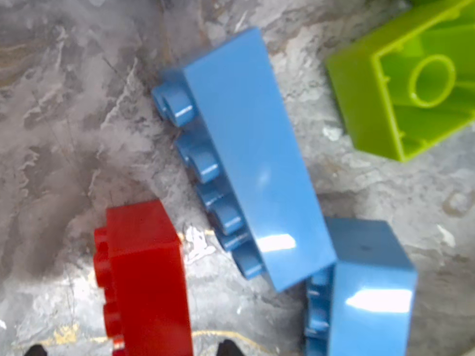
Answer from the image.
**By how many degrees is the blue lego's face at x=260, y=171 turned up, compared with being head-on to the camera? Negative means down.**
-18

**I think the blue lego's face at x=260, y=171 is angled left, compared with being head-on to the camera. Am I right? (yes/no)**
no

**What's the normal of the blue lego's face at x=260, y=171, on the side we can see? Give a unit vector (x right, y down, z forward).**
(0.37, 0.29, -0.88)

